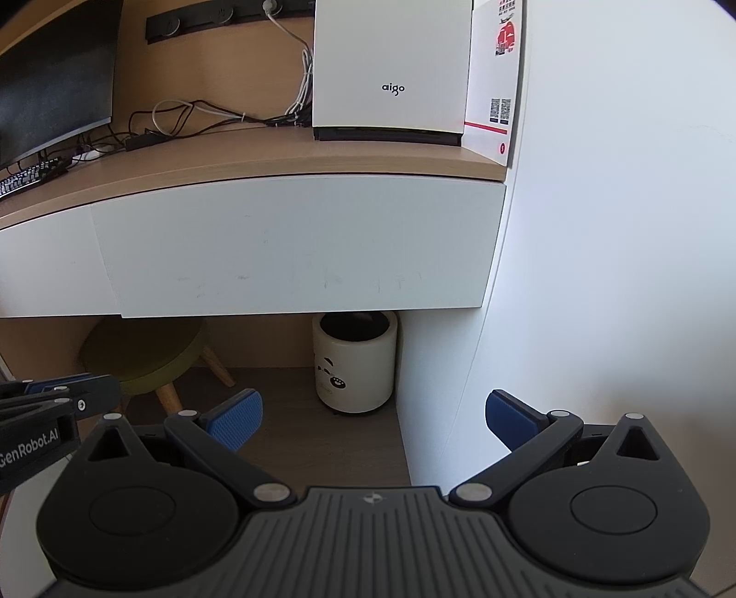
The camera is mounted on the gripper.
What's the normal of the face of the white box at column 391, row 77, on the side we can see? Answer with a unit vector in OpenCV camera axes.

(0.09, 0.51, -0.86)

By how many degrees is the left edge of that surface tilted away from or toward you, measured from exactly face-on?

8° toward me

